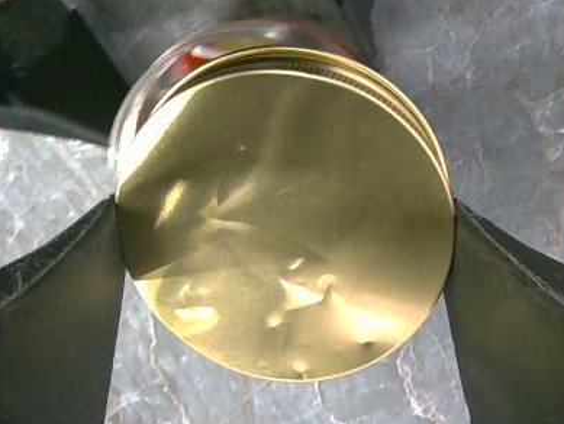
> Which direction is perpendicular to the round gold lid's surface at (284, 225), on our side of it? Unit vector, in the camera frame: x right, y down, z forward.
x=-0.14, y=0.42, z=-0.90
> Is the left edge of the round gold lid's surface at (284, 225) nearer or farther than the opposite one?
Farther
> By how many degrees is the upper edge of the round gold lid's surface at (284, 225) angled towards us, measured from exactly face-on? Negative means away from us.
27
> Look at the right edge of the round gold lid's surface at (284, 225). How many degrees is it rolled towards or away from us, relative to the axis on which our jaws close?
7° towards us
